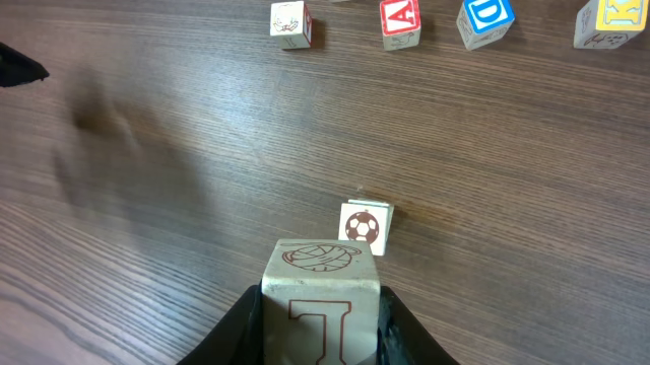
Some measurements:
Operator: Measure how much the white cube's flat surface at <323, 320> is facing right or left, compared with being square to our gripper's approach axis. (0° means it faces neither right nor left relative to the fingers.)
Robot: 0 degrees
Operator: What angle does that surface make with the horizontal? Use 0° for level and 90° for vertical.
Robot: 15 degrees
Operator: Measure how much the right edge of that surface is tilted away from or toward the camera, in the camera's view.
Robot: 0 degrees
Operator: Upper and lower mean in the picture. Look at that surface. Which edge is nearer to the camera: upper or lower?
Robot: upper
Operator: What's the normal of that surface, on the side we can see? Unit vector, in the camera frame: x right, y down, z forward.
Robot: [0.01, 0.12, -0.99]
